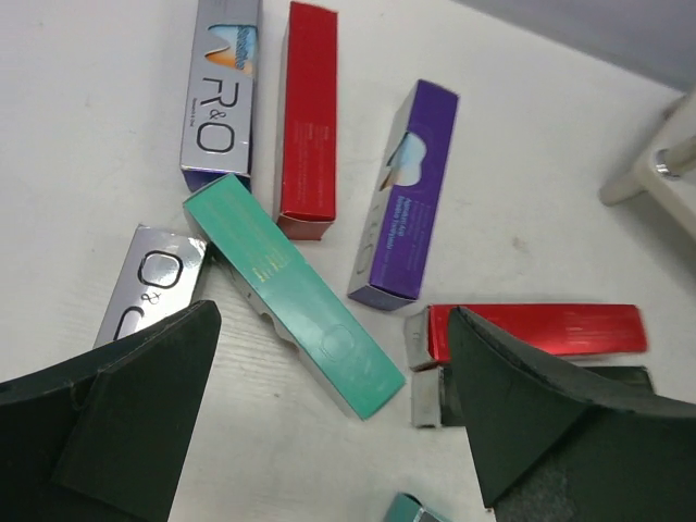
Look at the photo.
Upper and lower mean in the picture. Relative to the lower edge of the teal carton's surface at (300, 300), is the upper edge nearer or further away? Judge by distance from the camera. Further away
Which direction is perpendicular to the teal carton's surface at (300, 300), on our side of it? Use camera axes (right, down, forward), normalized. x=0.22, y=-0.26, z=-0.94
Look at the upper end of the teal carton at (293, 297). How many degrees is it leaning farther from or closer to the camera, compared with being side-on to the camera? 5 degrees farther
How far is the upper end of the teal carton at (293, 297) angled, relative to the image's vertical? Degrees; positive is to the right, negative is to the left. -38
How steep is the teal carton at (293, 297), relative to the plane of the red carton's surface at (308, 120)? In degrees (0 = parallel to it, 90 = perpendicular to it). 0 degrees
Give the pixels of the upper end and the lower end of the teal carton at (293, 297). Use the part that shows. (205, 185) and (381, 407)
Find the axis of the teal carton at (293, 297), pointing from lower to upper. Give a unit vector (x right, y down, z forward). x=-0.63, y=-0.78, z=0.07
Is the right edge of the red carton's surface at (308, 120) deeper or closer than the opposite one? Deeper
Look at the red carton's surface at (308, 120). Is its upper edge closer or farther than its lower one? Farther
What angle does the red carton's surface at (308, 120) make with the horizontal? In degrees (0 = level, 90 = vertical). 0 degrees
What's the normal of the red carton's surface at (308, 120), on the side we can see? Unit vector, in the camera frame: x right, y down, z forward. x=0.26, y=-0.28, z=-0.92
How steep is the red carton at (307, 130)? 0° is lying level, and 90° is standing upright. 0 degrees
